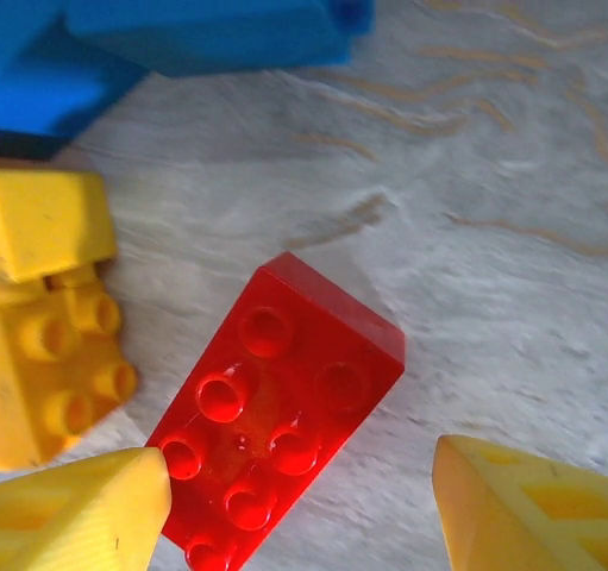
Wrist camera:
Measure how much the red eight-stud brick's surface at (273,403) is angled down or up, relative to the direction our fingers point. up by 12°
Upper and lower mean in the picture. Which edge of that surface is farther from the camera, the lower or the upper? the lower edge
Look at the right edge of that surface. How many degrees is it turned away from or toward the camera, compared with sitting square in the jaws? toward the camera by 12°
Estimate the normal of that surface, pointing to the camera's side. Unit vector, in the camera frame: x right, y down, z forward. (-0.19, 0.23, -0.96)
